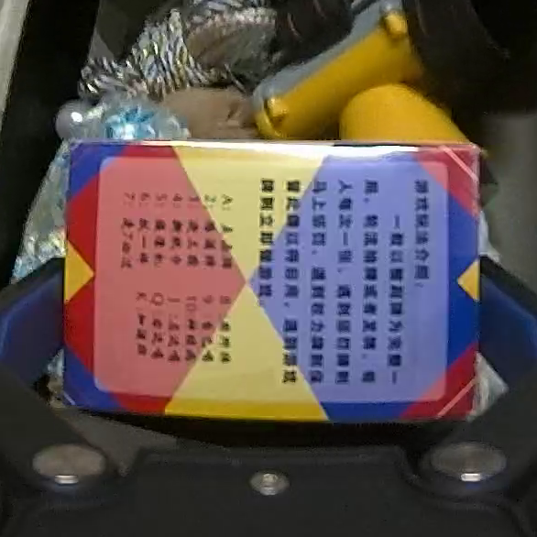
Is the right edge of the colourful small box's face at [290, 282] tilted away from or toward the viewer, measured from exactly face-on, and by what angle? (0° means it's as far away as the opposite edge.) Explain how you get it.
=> Normal (right, down, forward): x=-0.04, y=0.01, z=-1.00
Result: toward by 1°
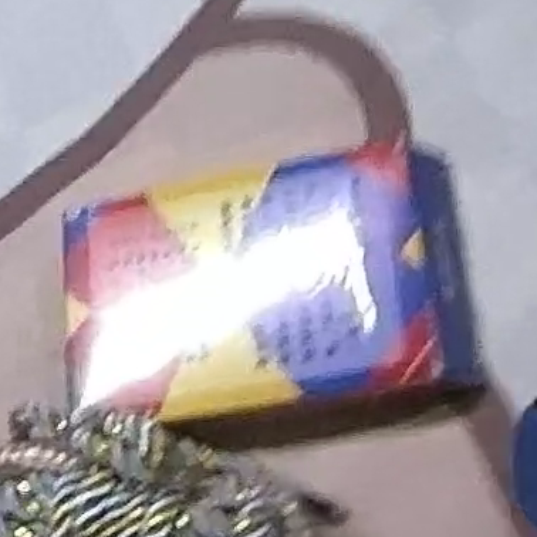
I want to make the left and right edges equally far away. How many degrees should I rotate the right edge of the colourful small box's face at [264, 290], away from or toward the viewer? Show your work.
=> Normal (right, down, forward): x=-0.25, y=-0.32, z=-0.91
Result: turn it away from the viewer by 15°
